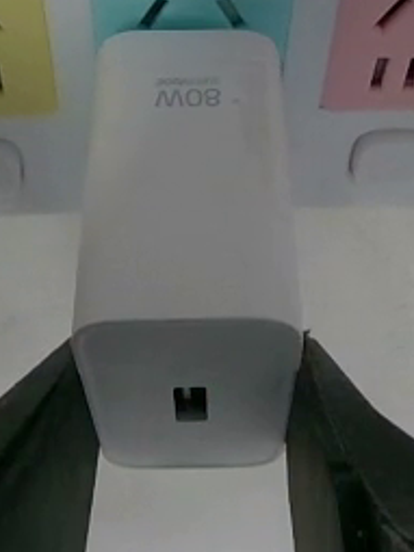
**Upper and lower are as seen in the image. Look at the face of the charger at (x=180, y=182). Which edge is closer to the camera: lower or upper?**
Lower.

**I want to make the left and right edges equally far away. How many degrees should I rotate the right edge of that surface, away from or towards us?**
Turn it 3° away from us.

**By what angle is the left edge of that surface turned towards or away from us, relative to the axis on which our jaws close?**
0°.

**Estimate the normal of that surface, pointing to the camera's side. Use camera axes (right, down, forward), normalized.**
[-0.02, -0.56, -0.83]

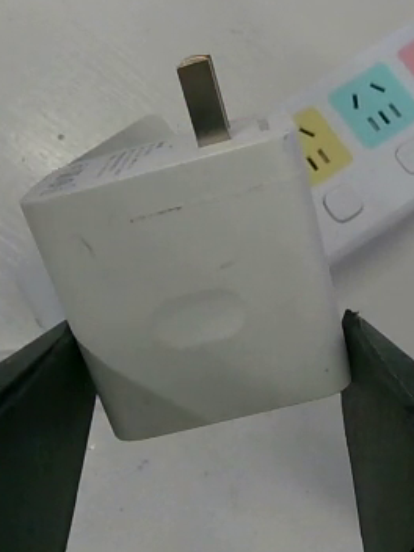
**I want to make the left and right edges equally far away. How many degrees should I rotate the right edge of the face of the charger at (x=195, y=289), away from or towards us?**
Turn it 2° away from us.

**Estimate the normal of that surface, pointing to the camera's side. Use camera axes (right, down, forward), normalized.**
[-0.02, 0.37, -0.93]

